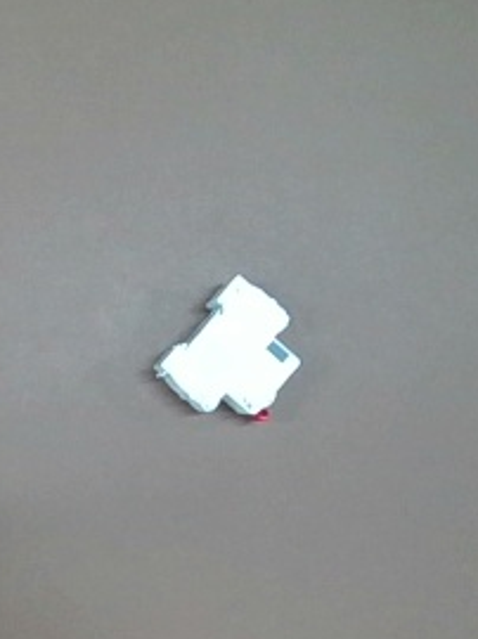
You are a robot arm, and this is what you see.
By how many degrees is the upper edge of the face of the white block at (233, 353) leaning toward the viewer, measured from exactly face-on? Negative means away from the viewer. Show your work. Normal (right, down, forward): x=0.21, y=-0.08, z=-0.97
Result: -3
